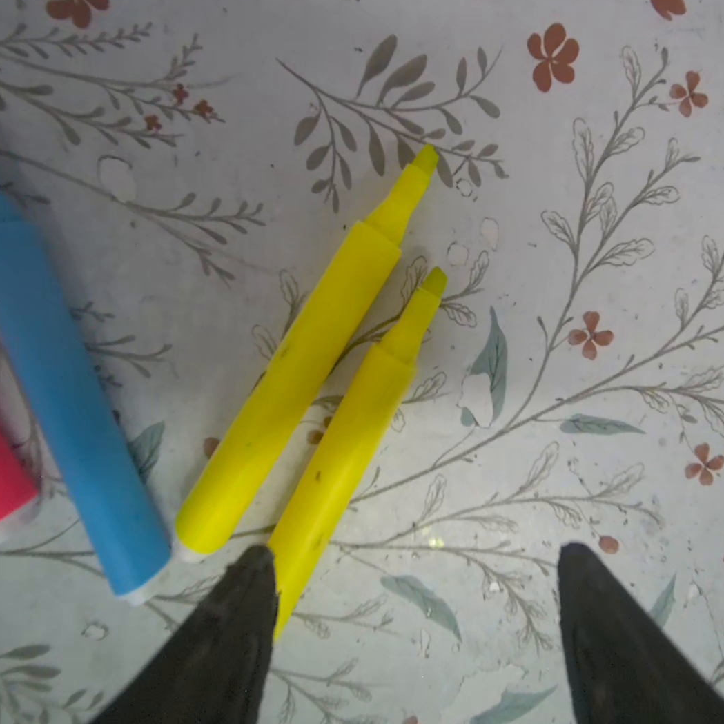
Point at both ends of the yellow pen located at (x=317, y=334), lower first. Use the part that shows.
(x=183, y=555) and (x=431, y=147)
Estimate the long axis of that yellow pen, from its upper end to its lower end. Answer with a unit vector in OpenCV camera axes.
[-0.53, 0.83, 0.15]
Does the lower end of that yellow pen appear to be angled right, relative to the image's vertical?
No
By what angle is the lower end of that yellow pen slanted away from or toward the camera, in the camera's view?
Away from the camera by 11°
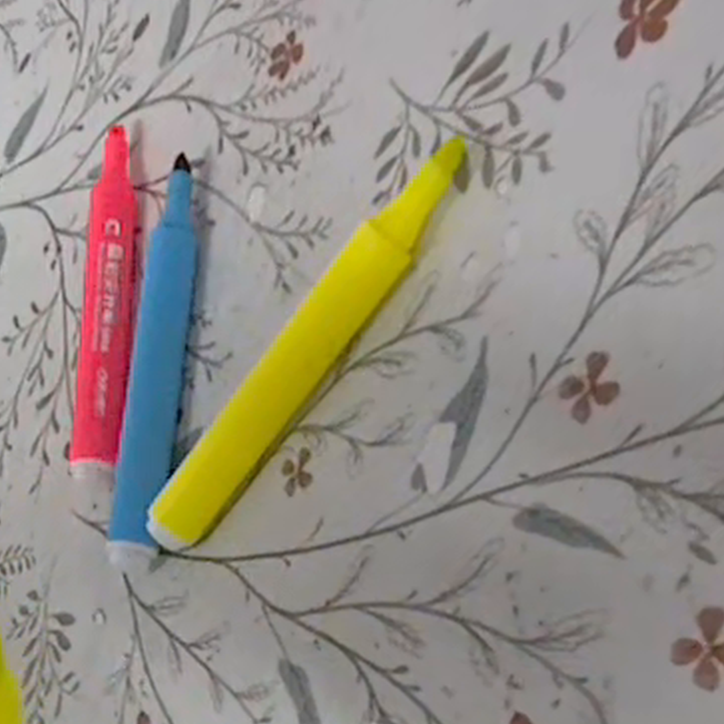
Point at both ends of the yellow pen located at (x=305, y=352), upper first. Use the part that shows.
(x=463, y=142) and (x=159, y=546)
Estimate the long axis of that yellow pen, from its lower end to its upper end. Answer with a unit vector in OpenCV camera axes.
[0.62, -0.75, -0.22]
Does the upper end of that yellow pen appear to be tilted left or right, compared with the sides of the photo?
Right
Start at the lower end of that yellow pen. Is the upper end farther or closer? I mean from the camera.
Closer
